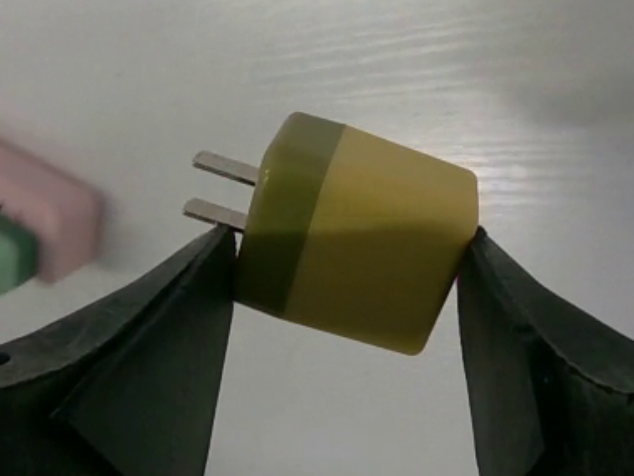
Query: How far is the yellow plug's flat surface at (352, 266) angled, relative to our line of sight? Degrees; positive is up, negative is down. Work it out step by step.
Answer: Normal (right, down, forward): [-0.19, 0.46, -0.87]
Result: -30
